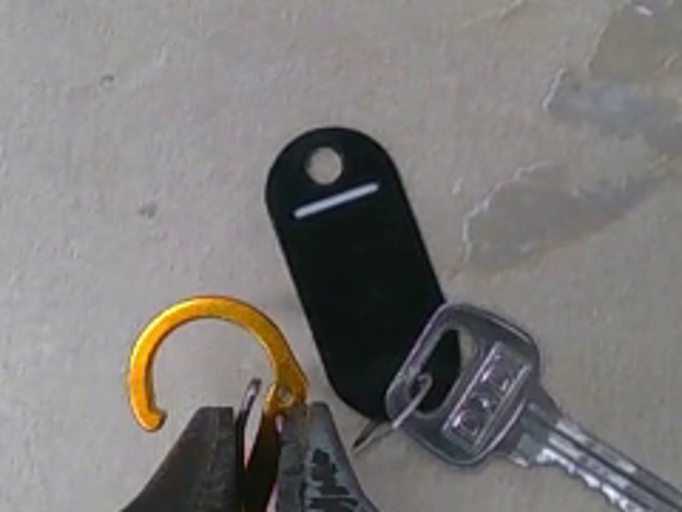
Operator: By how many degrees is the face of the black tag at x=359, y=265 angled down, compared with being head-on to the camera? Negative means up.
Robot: -4
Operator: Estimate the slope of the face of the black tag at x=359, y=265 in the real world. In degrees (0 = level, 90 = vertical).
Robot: 1°.
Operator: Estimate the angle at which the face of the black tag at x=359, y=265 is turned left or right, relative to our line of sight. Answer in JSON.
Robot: {"direction": "right", "degrees": 4}
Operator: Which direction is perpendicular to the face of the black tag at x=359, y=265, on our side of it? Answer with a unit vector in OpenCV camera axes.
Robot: x=0.05, y=-0.08, z=-1.00
